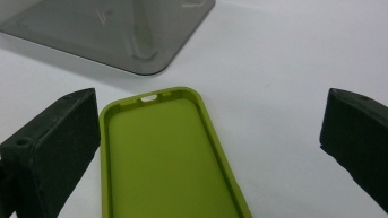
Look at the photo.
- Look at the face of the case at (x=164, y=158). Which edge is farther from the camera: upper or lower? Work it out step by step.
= Normal (right, down, forward): [-0.02, -0.63, -0.78]
Result: The upper edge
